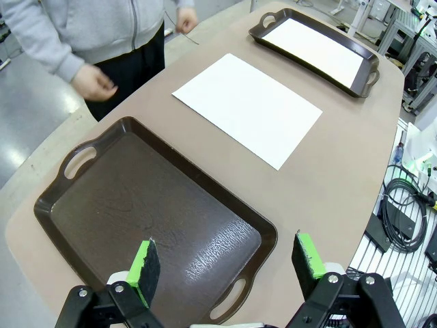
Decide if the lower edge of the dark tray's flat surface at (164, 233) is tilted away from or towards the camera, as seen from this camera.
Towards.
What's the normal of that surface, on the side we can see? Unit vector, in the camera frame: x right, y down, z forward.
[0.06, -0.45, -0.89]
